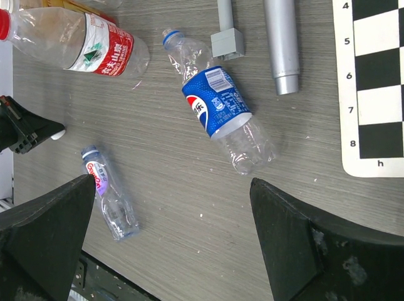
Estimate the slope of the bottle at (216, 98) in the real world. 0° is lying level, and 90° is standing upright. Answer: 6 degrees
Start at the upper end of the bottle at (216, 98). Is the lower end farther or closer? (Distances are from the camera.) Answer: Closer
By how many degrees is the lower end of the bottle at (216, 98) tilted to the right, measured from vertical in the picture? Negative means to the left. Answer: 32
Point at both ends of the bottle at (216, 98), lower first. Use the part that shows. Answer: (260, 168) and (170, 26)
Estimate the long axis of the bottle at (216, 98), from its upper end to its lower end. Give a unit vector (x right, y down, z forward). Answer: x=0.47, y=0.84, z=-0.28
